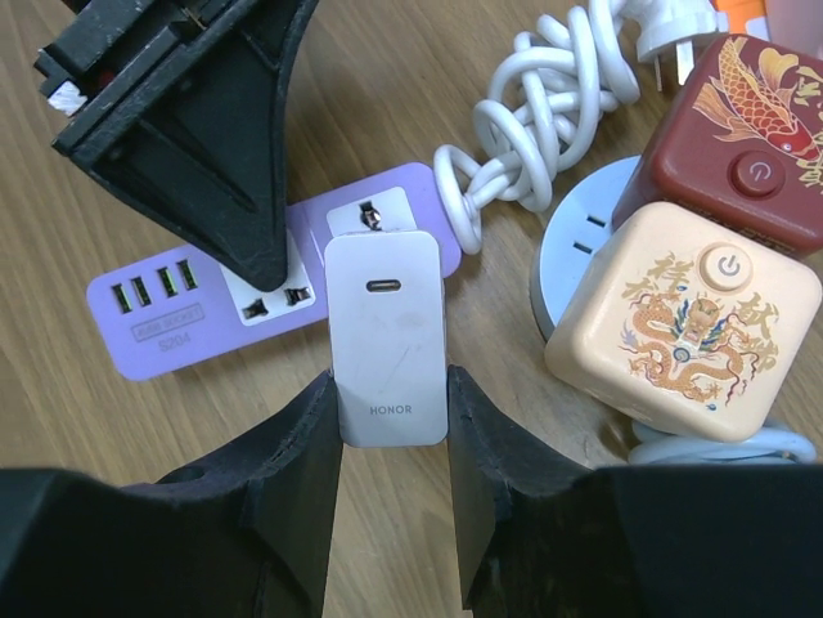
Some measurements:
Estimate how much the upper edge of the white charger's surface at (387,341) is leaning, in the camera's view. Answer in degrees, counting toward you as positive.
12
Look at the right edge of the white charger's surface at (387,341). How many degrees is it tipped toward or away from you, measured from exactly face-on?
toward by 2 degrees
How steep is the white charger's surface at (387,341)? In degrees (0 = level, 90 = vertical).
19 degrees
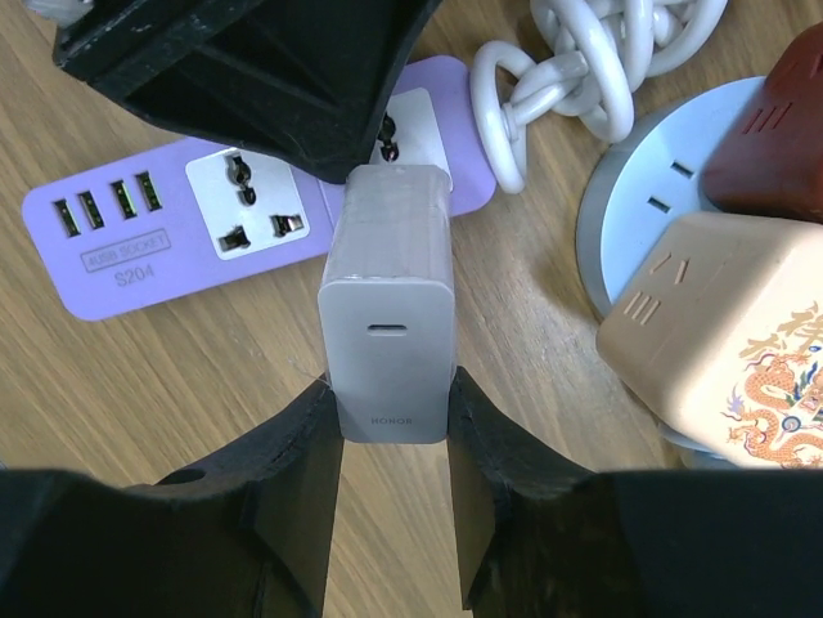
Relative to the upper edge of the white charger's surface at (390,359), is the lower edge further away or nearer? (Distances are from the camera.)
further away
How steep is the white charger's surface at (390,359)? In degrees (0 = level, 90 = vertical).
20 degrees
